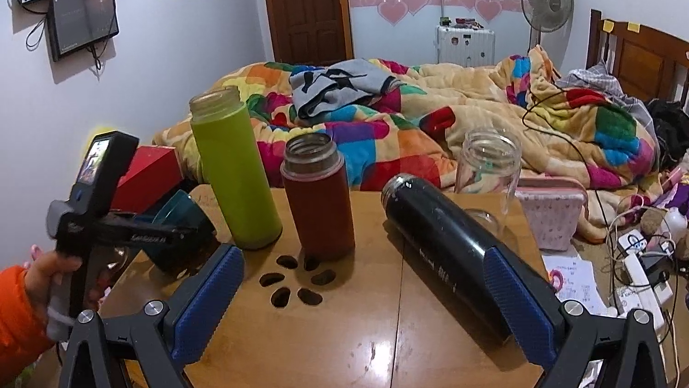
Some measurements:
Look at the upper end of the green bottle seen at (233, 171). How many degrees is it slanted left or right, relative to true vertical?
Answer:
Right by 2°.
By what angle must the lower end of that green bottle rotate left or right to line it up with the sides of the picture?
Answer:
Turn it left by 16°.
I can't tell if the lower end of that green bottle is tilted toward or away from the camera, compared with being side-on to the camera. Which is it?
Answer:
Away from the camera.
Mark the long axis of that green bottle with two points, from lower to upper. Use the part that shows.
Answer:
(260, 249) and (213, 90)
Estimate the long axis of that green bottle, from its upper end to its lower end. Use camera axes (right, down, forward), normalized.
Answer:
(0.09, 0.83, 0.55)
